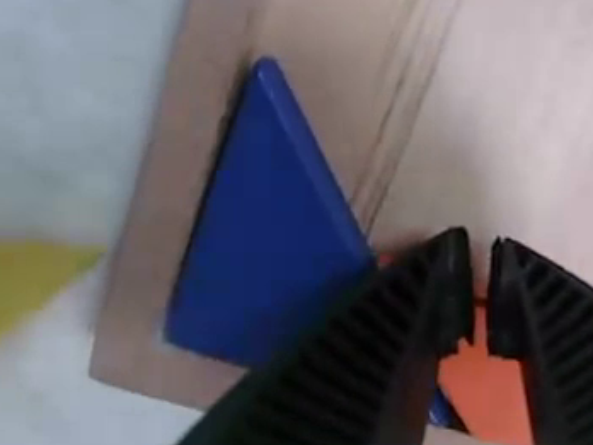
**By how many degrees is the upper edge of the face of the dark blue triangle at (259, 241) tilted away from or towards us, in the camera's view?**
18° towards

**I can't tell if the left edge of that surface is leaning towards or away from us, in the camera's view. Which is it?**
Away

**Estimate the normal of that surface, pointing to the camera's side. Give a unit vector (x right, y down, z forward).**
[-0.27, 0.28, -0.92]

